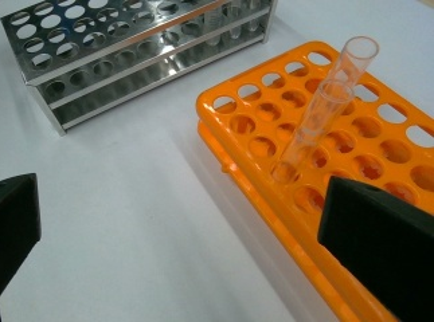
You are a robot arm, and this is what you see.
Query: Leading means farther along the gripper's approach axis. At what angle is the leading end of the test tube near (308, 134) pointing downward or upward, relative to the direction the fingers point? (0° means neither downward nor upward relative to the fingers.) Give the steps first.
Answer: Ends: lower (278, 182); upper (341, 81)
Axis, upper to lower (right, down, forward): x=-0.14, y=0.57, z=0.81
Fingers: x=-0.22, y=-0.31, z=0.93
Result: 53° downward
